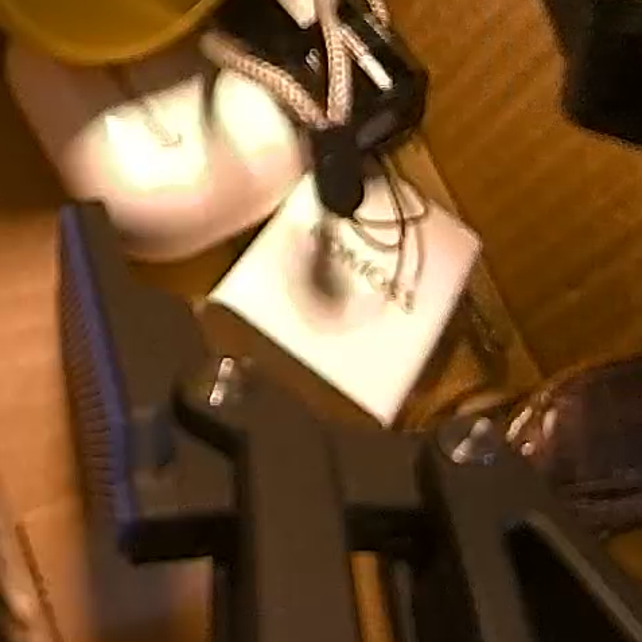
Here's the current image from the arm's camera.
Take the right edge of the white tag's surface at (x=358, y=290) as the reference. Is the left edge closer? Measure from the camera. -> Yep.
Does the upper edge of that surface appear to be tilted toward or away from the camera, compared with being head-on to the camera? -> Away.
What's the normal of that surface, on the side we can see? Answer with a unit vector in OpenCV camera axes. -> x=0.43, y=-0.38, z=-0.82
